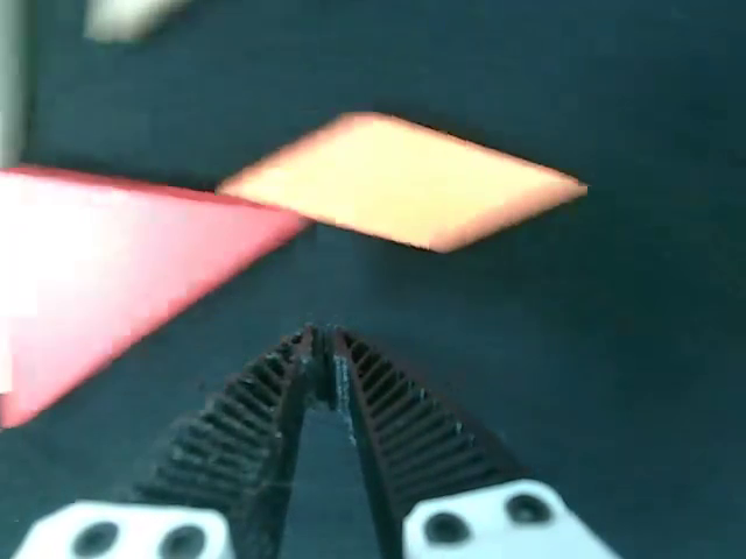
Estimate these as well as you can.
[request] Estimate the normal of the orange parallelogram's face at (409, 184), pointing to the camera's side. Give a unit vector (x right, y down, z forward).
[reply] [0.02, 0.37, -0.93]
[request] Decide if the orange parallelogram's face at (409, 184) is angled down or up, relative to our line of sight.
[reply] Down.
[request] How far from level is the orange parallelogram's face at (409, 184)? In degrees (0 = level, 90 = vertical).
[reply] 0°.
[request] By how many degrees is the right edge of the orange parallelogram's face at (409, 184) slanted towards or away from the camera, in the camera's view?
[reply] Away from the camera by 5°.
